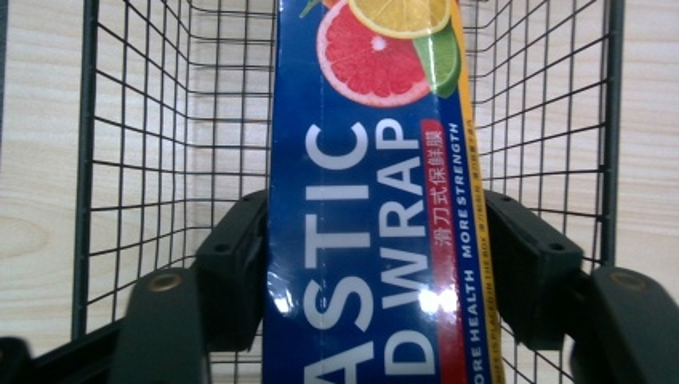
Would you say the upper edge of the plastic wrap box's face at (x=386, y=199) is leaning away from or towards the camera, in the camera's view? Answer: Away from the camera.
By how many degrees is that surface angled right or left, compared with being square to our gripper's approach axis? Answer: Right by 2 degrees.
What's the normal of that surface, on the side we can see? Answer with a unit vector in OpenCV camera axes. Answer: [0.03, -0.21, -0.98]
